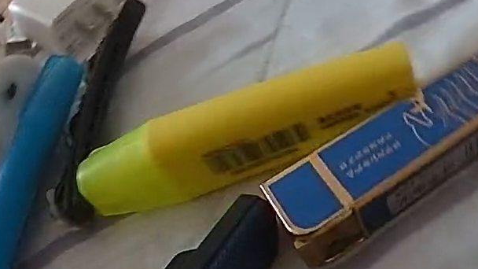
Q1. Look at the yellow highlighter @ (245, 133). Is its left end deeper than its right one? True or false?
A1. true

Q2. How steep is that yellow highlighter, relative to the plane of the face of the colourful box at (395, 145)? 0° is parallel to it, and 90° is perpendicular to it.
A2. 5°

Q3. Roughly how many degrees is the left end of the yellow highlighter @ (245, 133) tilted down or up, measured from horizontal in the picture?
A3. 22° down

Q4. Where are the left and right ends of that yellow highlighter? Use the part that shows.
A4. (83, 200) and (412, 67)

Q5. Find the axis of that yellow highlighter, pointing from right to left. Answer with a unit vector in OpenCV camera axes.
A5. x=-0.90, y=0.36, z=0.23

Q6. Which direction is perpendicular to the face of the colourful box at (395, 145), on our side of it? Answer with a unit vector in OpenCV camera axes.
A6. x=-0.32, y=-0.59, z=-0.74

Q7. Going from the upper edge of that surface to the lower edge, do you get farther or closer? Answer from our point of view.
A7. closer

